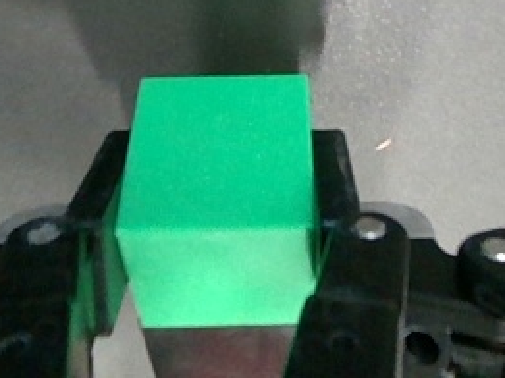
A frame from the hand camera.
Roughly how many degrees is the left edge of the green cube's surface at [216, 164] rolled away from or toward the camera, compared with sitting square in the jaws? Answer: 0°
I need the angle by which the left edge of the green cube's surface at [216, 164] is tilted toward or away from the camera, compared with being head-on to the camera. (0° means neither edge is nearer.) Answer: 5° away
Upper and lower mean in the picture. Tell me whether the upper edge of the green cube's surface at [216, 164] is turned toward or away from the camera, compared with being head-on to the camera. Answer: away
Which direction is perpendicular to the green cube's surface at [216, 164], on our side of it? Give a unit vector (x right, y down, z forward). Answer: x=-0.04, y=-0.55, z=-0.84
